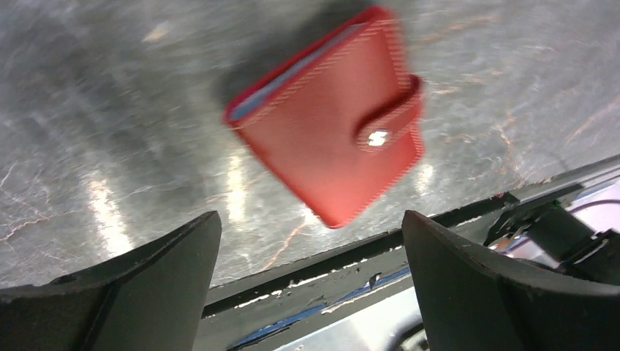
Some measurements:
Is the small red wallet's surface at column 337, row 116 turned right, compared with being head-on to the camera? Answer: yep
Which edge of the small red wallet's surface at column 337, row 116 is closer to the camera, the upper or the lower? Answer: the upper edge
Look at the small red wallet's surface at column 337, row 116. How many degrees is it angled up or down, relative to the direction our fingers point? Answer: 6° up
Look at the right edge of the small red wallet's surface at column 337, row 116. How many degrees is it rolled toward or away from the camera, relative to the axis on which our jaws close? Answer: 24° away from the camera
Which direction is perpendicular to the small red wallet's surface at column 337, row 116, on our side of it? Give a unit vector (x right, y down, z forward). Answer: (0.40, 0.63, -0.66)
